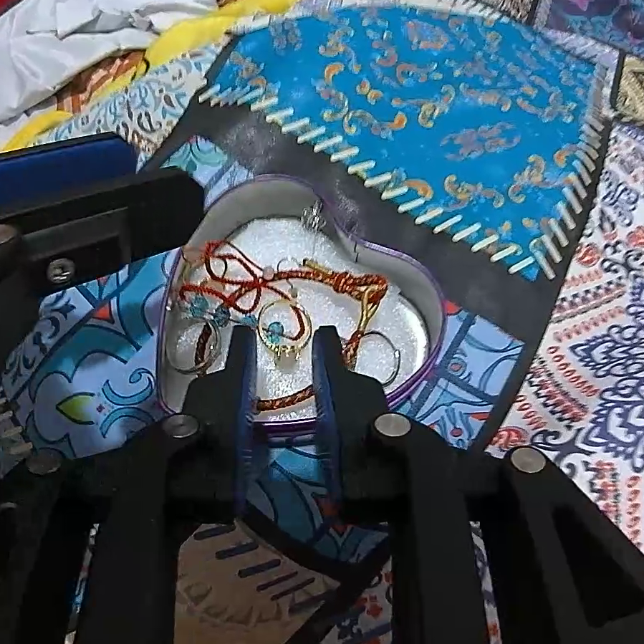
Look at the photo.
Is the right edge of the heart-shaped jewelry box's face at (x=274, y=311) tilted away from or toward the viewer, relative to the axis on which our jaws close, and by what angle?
toward the viewer by 4 degrees
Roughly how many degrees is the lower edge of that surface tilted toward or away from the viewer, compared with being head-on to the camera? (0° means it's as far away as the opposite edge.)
toward the viewer by 27 degrees
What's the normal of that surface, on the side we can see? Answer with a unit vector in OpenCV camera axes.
(0.02, -0.43, -0.90)
